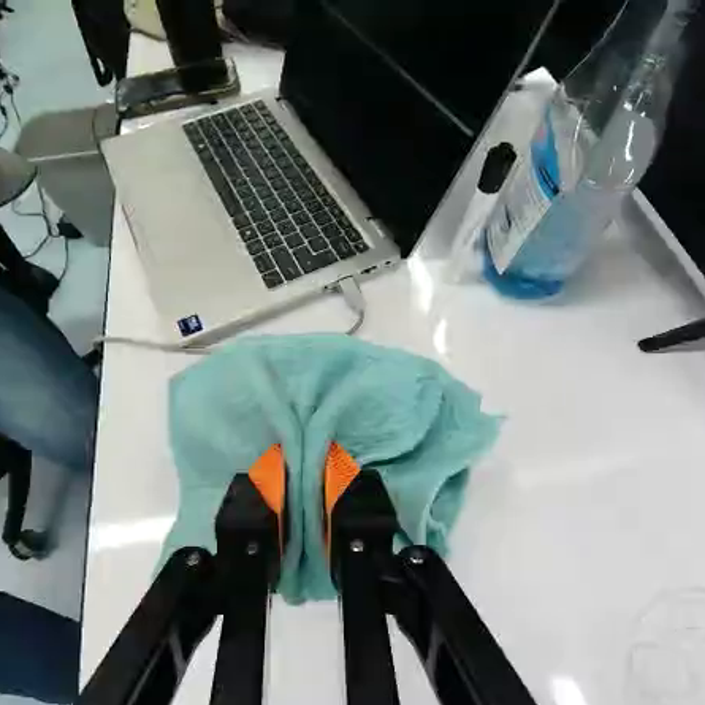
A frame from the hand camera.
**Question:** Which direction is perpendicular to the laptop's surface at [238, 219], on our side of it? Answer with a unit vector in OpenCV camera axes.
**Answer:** x=0.07, y=-0.51, z=-0.86

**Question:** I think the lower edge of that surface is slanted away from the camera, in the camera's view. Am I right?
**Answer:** no

